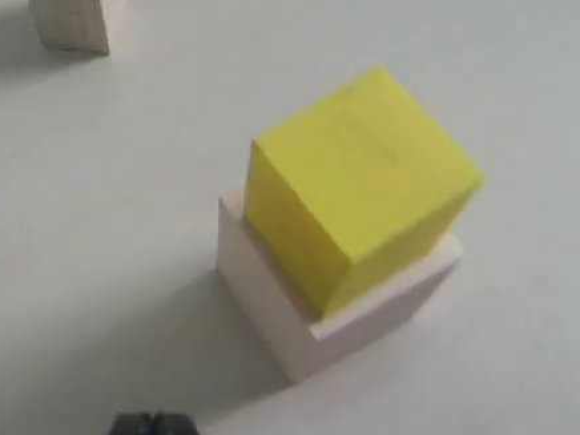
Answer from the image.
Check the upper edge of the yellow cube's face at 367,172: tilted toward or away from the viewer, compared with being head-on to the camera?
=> away from the viewer
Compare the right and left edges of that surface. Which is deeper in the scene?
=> the right edge
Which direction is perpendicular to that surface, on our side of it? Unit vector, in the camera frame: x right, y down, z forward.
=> (0.12, -0.47, -0.87)
